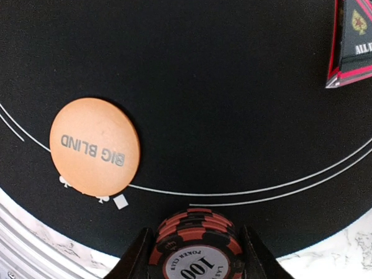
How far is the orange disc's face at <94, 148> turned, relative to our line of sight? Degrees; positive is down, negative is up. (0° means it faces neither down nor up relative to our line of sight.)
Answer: 15
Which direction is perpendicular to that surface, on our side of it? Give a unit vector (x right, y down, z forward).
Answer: (0.00, 0.19, -0.98)
